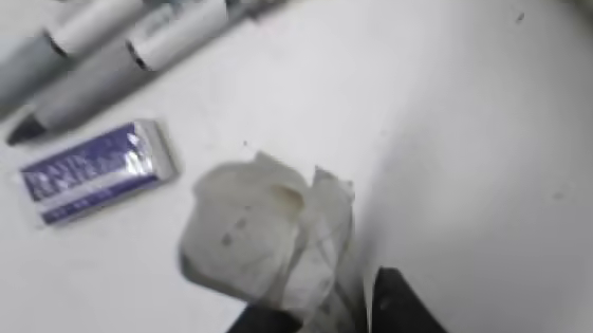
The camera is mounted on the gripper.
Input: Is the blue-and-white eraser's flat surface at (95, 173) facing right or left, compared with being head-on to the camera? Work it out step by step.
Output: Normal (right, down, forward): x=-0.17, y=0.13, z=-0.98
Result: left
